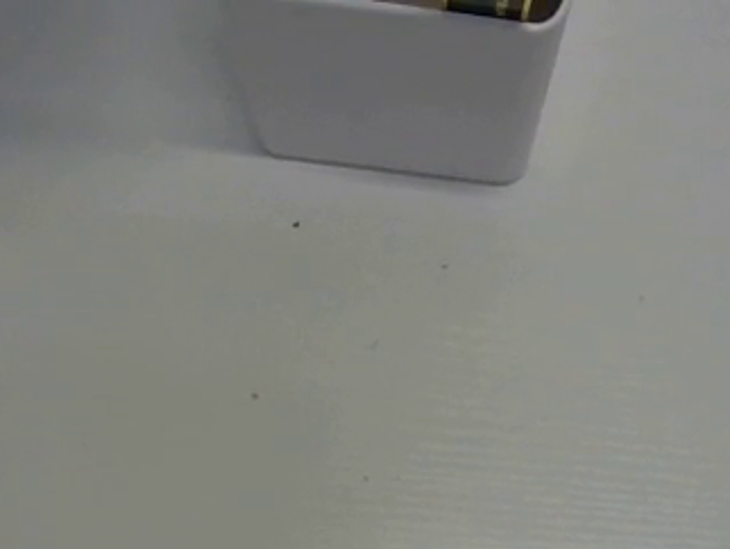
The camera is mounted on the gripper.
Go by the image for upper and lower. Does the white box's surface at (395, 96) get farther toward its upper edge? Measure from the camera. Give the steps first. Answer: Normal (right, down, forward): [-0.15, 0.88, -0.45]
Result: no
